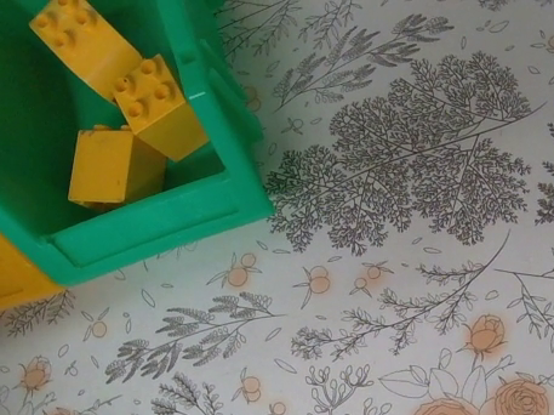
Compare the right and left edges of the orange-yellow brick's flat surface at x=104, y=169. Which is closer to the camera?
Right.
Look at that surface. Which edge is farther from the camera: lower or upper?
Upper.
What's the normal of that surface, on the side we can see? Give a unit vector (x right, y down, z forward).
x=-0.29, y=-0.28, z=-0.92
